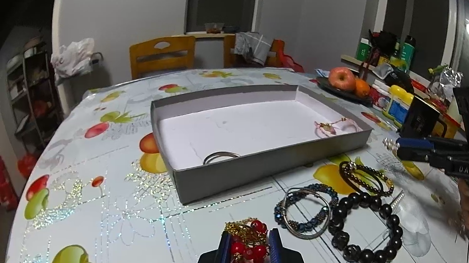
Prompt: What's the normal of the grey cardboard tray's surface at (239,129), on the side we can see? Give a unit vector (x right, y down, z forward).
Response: (0.05, -0.87, -0.48)

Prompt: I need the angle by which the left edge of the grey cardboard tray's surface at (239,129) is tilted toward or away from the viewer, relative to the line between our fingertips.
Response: toward by 5°

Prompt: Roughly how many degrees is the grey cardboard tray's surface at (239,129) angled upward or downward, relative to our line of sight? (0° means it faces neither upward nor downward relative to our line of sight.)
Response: up by 62°

